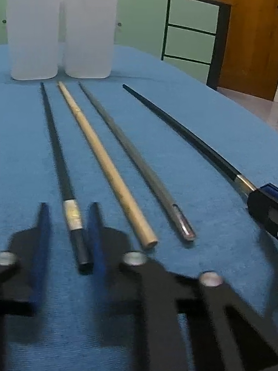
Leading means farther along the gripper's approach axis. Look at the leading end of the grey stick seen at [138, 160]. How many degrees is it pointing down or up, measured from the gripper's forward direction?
Up by 18°
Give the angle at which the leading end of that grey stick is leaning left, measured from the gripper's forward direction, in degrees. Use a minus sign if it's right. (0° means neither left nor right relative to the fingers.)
12
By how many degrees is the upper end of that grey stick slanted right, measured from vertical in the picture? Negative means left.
-36
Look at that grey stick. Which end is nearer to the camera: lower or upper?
Lower
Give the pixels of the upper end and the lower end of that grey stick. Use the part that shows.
[79, 83] and [192, 240]
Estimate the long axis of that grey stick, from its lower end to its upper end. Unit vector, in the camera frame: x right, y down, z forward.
x=-0.41, y=-0.64, z=0.65
